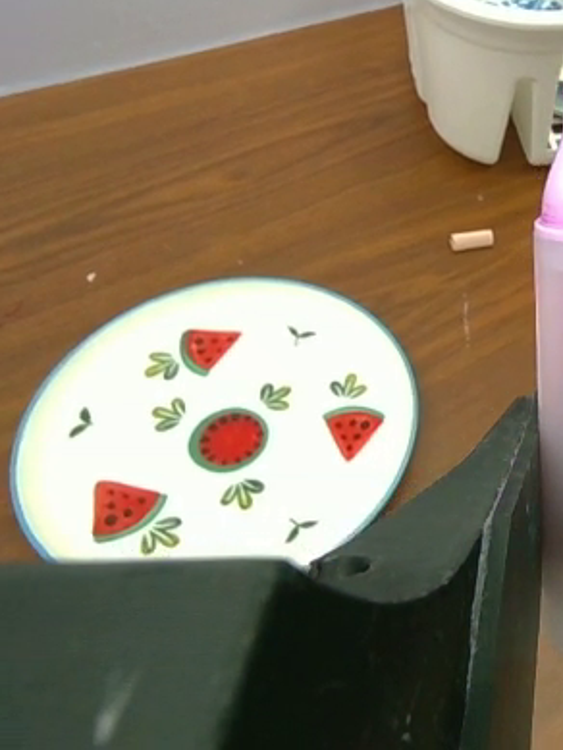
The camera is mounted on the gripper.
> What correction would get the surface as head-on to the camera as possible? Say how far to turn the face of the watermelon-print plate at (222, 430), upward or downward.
turn it 29 degrees downward
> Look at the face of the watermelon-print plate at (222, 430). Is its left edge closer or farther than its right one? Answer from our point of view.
farther
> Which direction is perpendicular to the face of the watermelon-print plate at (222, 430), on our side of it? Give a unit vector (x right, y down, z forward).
(-0.15, -0.53, -0.83)
